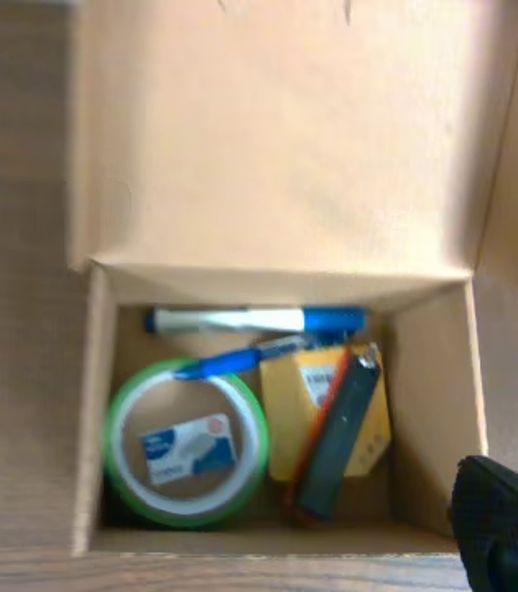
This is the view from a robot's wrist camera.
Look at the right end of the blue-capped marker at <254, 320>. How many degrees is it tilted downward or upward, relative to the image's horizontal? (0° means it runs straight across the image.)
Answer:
0 degrees
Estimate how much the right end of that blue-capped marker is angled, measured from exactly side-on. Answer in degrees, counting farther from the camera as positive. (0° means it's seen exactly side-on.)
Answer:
2
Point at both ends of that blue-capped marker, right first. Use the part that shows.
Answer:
<367, 320> and <145, 320>
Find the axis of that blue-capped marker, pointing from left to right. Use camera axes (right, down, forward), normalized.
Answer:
x=1.00, y=0.00, z=0.05
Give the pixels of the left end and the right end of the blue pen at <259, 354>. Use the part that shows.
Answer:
<174, 376> and <346, 331>
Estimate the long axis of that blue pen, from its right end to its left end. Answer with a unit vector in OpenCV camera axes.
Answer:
x=-0.82, y=0.17, z=-0.55
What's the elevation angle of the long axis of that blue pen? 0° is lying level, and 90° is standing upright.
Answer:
20 degrees
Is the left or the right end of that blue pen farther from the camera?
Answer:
Right
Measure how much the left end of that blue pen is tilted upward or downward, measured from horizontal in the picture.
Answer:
15 degrees down
